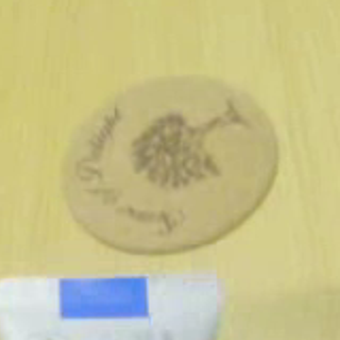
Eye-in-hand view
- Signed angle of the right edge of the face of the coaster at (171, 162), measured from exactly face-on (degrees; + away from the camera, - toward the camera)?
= -15
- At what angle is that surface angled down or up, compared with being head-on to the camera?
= up by 35°
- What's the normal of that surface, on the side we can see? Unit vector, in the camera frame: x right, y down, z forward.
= [-0.22, -0.54, -0.81]
